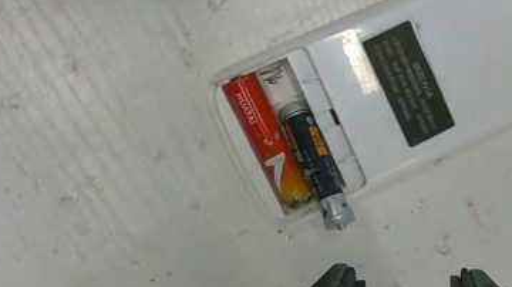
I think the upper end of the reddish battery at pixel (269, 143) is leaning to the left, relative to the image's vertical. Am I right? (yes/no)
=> yes
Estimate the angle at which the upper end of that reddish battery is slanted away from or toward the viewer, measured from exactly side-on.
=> 7° toward the viewer
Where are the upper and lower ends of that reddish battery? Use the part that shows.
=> (238, 76) and (299, 206)
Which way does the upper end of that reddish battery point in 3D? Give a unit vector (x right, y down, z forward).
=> [-0.41, -0.90, -0.10]
